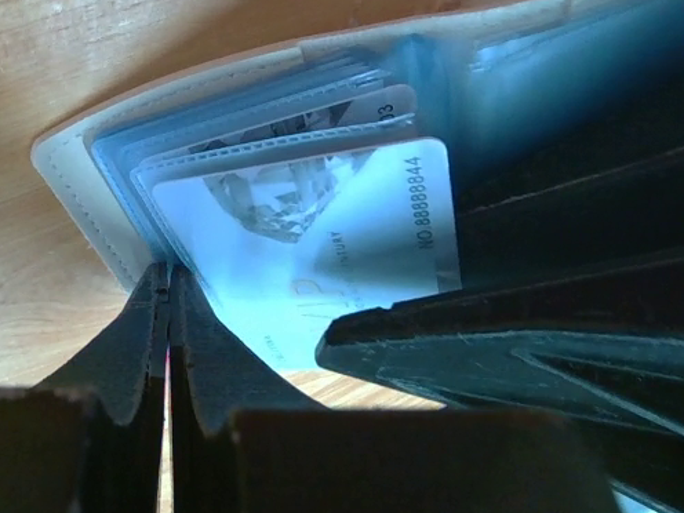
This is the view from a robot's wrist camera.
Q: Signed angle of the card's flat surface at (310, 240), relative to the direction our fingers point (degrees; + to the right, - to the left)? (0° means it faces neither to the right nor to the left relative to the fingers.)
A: -12
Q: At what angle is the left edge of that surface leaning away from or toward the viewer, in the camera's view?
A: Away by 4°
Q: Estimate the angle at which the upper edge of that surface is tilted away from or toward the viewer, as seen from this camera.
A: Toward by 45°
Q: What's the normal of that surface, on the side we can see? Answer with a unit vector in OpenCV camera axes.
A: x=-0.01, y=0.72, z=-0.69
